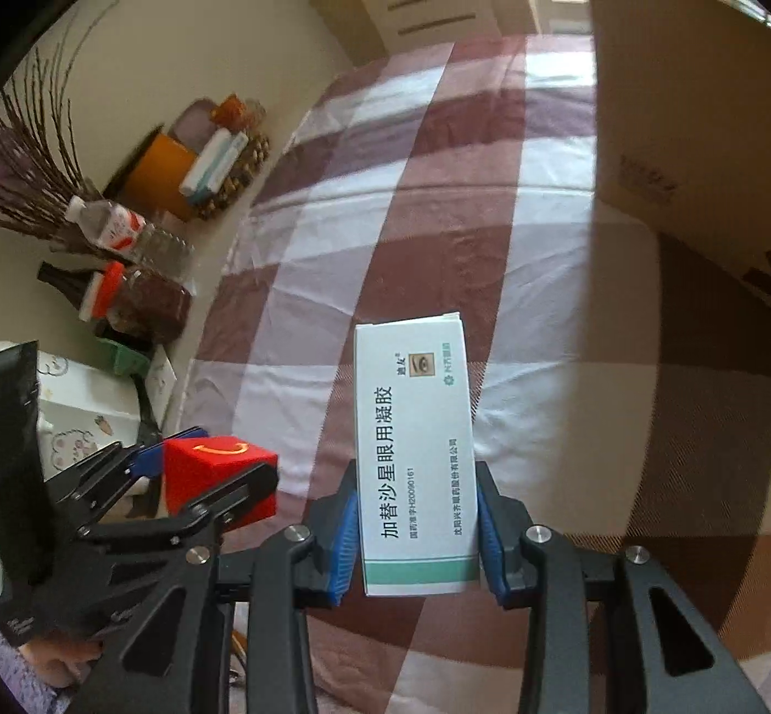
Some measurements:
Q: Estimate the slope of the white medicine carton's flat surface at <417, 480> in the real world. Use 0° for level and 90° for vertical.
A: 19°
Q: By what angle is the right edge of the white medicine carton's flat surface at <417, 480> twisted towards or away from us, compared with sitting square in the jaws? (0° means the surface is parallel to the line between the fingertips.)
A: 3° towards us
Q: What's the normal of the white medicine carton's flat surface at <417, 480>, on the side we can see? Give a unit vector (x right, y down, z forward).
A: [-0.14, -0.31, -0.94]
